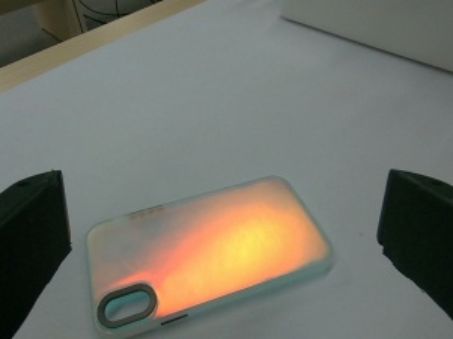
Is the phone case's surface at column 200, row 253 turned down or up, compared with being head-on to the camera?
Up.
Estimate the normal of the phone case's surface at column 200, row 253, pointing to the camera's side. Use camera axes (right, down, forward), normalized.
(0.03, -0.68, -0.74)
